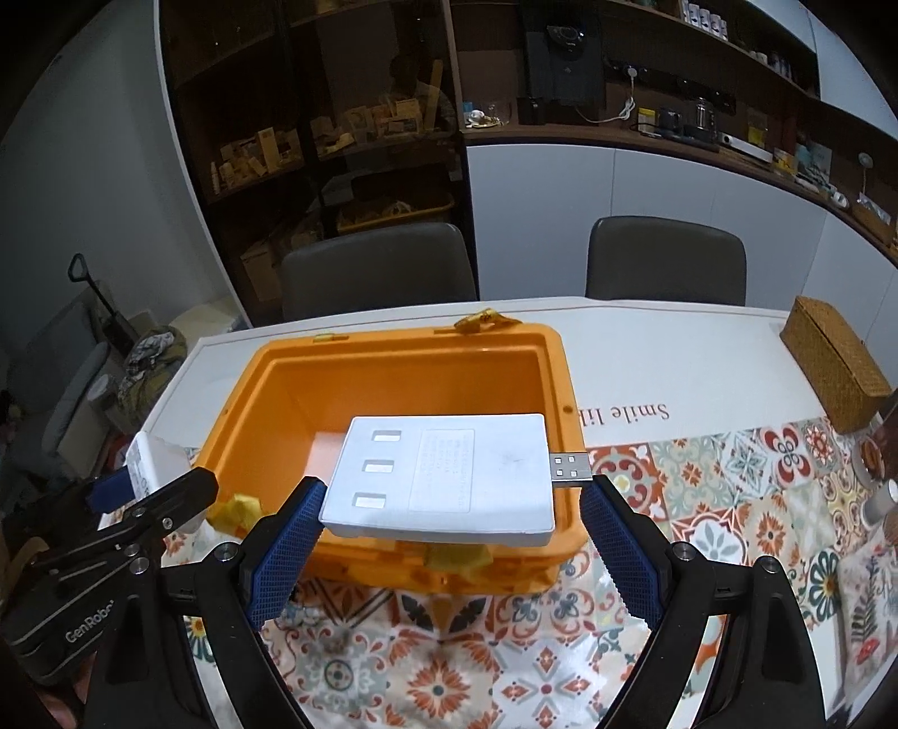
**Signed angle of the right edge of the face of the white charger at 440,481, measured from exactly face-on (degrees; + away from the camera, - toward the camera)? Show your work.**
Normal (right, down, forward): [-0.10, -0.73, -0.68]
Result: -8

